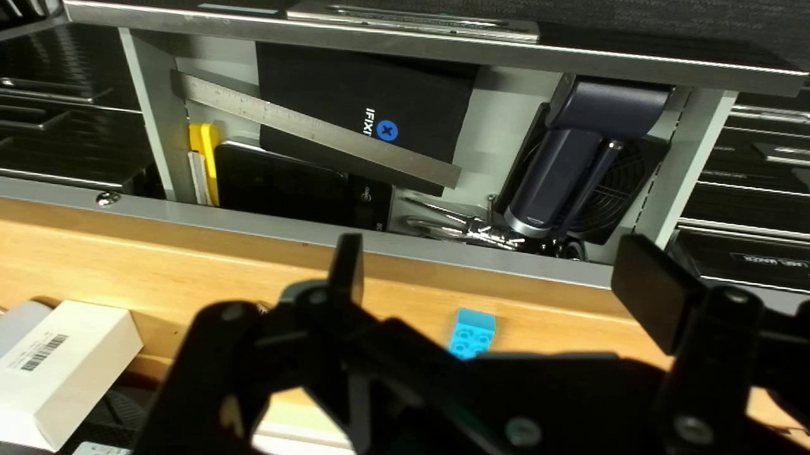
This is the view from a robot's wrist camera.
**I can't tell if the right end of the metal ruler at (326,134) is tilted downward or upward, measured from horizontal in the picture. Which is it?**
down

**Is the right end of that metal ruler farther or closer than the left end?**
closer

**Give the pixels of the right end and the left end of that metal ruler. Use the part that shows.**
(458,179) and (173,82)

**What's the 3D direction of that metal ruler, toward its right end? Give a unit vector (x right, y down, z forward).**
(0.93, 0.34, -0.16)

